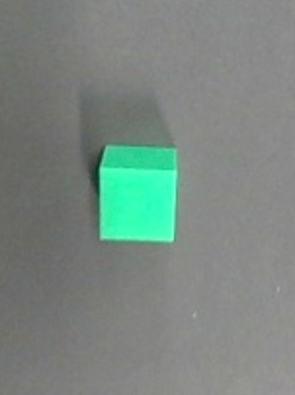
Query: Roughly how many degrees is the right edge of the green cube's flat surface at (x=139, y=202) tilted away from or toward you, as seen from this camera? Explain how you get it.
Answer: Normal (right, down, forward): x=-0.02, y=0.31, z=-0.95
Result: toward by 2 degrees
